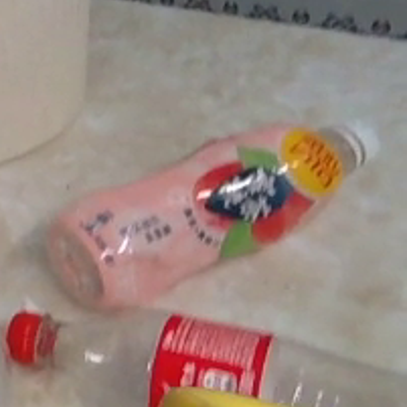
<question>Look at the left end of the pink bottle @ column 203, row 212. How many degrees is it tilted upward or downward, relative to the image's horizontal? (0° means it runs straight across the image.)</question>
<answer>Down by 27°</answer>
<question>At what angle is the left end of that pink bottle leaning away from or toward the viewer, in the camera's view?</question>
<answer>Toward by 31°</answer>
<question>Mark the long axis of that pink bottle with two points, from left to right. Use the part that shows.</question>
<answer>column 61, row 283 and column 368, row 129</answer>
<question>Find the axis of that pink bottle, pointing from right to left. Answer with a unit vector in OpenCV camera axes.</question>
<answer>(-0.75, 0.44, -0.50)</answer>
